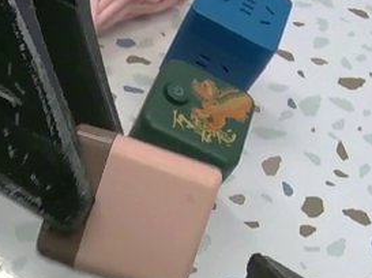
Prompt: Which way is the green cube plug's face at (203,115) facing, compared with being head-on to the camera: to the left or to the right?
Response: right

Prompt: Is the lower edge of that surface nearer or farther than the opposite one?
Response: nearer

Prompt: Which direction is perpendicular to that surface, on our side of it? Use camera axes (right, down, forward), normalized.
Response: [0.36, -0.58, -0.73]

